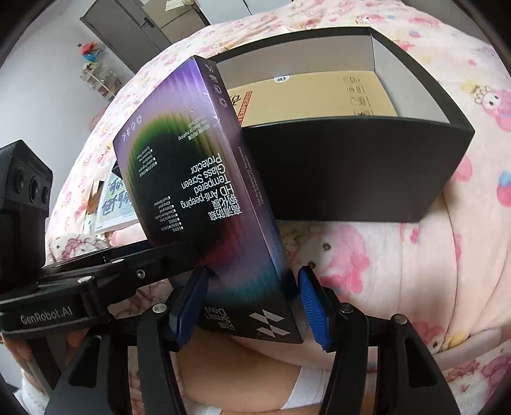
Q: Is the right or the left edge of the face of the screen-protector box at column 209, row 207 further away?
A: Left.
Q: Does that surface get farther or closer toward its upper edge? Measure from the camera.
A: Closer.
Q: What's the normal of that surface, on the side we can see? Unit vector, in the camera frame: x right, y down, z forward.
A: x=-0.38, y=0.32, z=-0.87
